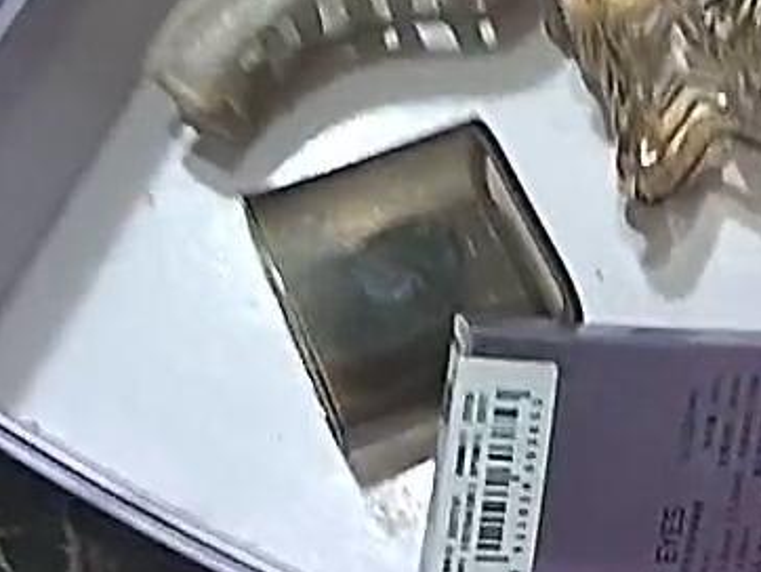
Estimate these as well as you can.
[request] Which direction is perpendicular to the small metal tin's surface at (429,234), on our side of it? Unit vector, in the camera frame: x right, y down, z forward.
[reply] (-0.06, -0.28, -0.96)
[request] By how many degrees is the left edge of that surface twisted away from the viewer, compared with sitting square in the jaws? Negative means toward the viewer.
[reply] 4
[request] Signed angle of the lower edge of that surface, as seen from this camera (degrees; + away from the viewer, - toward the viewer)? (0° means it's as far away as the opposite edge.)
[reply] -19
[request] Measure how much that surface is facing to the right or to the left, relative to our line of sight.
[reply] 2° left
